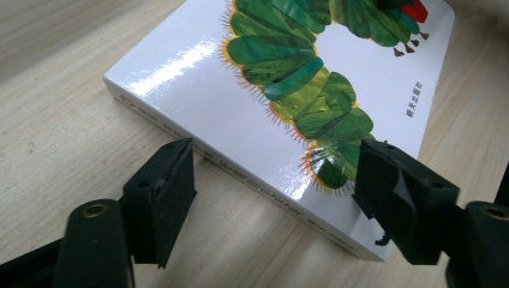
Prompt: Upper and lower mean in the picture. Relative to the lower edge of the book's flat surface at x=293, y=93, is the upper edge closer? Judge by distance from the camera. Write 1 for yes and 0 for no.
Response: 0

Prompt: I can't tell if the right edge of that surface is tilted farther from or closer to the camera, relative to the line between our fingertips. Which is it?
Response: Farther from the camera.

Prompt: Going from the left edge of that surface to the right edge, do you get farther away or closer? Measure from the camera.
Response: Farther away.

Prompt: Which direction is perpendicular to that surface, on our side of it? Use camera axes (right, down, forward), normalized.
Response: (0.26, -0.33, -0.91)

